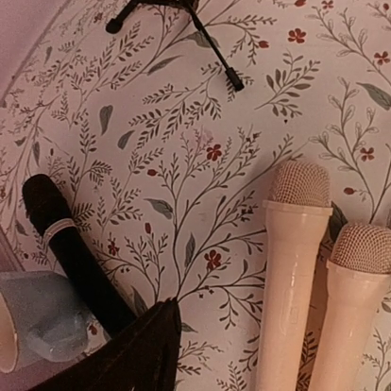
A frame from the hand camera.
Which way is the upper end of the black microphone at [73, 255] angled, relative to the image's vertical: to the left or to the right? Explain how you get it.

Ends: upper [32, 176]; lower [124, 328]
Result: left

